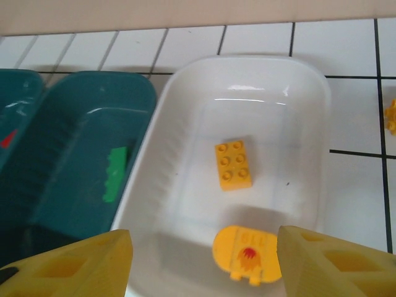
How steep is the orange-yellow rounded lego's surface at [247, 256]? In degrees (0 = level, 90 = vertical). 2°
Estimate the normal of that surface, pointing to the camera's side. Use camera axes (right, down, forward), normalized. x=-0.26, y=-0.42, z=-0.87
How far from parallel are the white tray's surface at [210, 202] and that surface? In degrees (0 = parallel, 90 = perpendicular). 2°
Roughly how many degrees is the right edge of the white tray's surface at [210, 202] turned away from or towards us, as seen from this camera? towards by 11°
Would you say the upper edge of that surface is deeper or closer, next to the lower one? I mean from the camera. deeper
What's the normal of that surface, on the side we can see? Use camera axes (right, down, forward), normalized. x=-0.24, y=-0.42, z=-0.88
